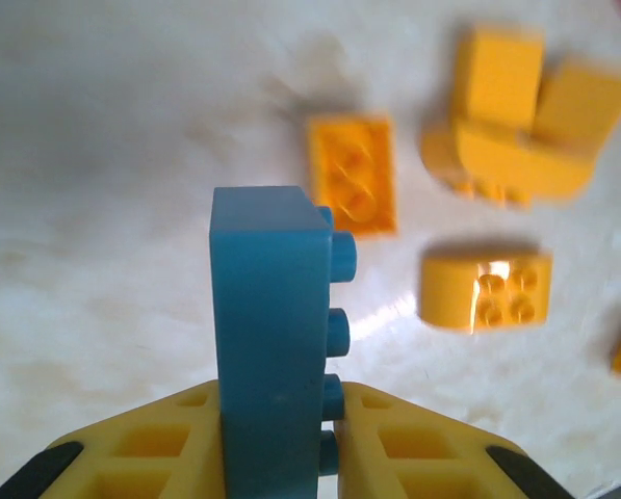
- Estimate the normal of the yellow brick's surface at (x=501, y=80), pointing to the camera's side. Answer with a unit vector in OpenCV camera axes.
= x=0.20, y=0.17, z=-0.97
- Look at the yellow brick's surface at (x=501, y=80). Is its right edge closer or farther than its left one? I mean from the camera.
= Farther
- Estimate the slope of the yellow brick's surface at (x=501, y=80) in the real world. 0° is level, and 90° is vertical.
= 1 deg
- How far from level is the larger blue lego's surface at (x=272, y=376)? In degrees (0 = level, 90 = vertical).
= 7 deg
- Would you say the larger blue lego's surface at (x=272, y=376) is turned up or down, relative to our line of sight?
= Down
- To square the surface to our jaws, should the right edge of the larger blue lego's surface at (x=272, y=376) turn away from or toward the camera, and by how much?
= Turn it 4 deg toward the camera
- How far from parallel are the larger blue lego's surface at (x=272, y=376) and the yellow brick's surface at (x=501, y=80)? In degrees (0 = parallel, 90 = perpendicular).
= 7 deg
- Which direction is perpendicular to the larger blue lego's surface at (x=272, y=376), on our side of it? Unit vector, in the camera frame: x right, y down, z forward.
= x=0.13, y=0.28, z=-0.95
